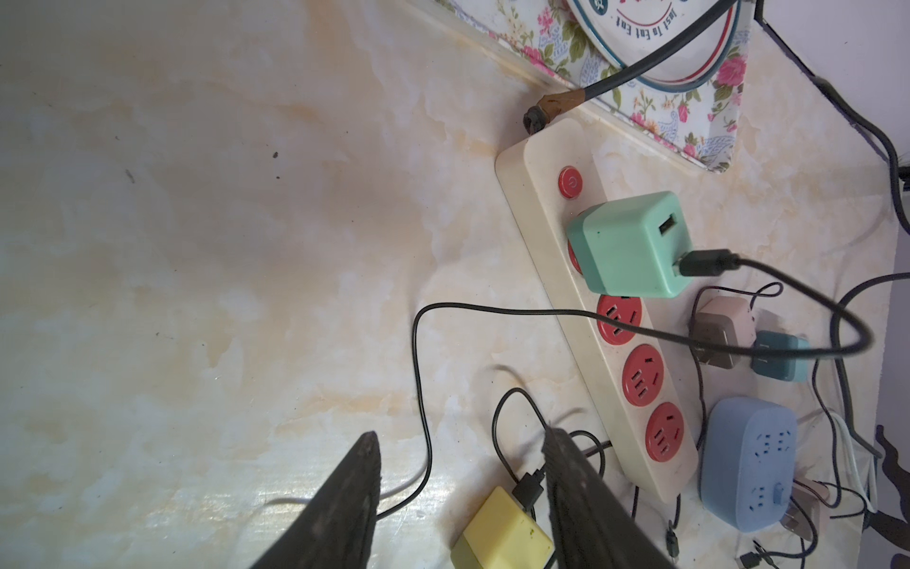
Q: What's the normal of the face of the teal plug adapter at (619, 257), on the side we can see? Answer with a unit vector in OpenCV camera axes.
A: (-0.74, 0.53, -0.41)
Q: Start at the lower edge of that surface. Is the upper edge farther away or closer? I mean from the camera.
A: closer
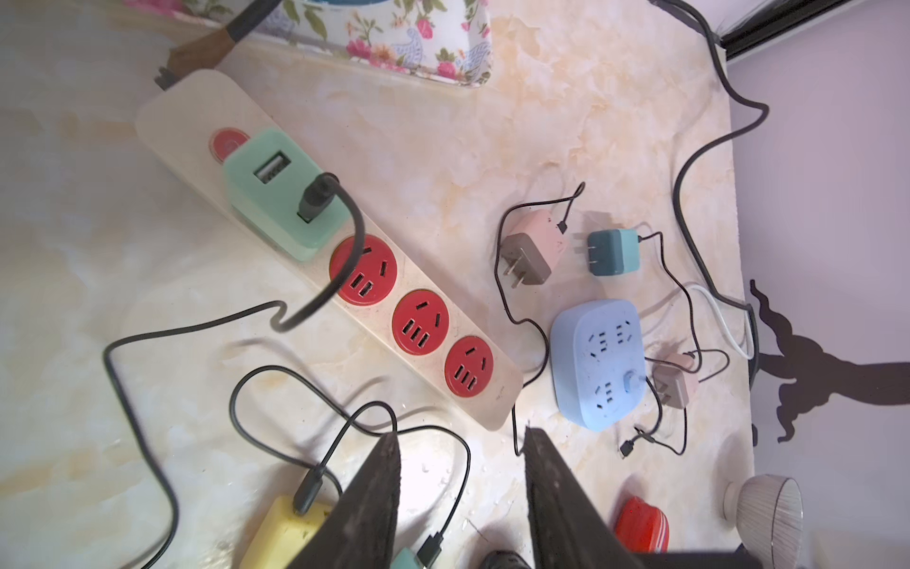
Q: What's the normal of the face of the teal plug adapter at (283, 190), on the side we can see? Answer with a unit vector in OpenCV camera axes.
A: (0.45, -0.02, -0.89)
